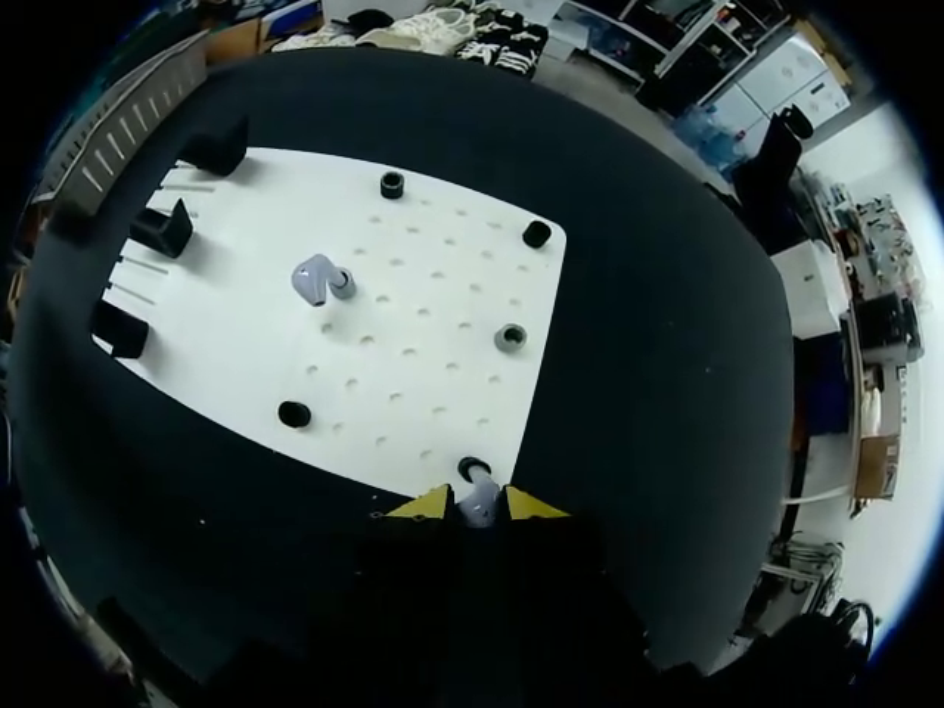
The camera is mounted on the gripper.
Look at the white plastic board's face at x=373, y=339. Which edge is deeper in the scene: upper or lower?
the upper edge
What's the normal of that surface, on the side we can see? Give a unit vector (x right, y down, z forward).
(0.21, -0.17, -0.96)
